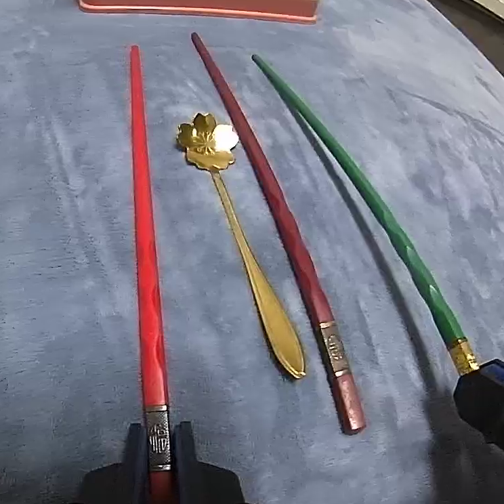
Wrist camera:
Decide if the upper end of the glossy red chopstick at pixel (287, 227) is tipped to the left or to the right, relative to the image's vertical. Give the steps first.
Ends: upper (192, 33); lower (356, 432)
Result: To the left
